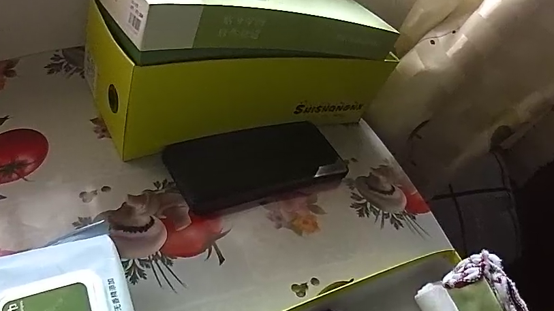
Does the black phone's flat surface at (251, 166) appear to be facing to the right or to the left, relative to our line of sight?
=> Right
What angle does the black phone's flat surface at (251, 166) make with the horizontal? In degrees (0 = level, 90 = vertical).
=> 1°
